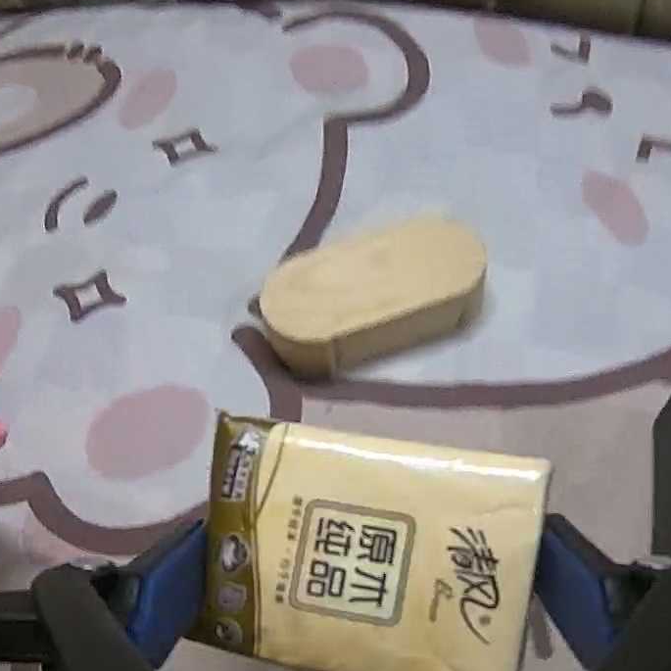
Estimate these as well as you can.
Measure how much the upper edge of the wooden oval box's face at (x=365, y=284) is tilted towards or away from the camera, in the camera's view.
away from the camera by 40°
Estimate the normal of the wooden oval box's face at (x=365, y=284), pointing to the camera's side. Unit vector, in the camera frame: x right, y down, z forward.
x=-0.03, y=-0.59, z=-0.81
